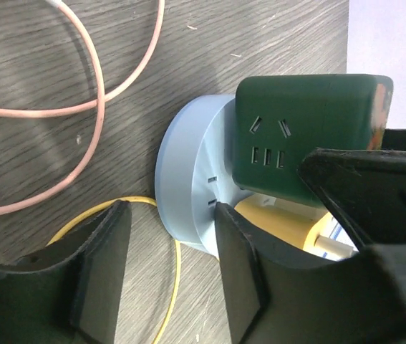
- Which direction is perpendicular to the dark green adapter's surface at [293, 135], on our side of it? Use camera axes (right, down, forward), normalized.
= (-0.61, 0.21, -0.77)
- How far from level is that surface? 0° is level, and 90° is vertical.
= 87 degrees
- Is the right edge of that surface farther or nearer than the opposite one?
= nearer
